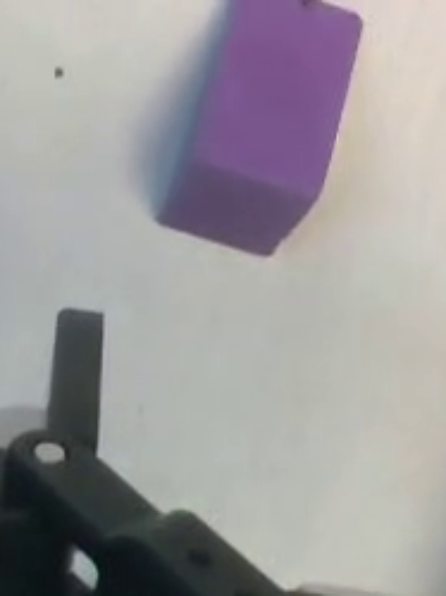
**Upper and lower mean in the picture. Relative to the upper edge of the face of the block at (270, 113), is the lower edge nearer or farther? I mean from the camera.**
Nearer.

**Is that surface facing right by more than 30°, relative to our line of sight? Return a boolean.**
False

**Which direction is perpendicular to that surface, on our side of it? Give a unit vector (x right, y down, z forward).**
[0.20, -0.28, -0.94]

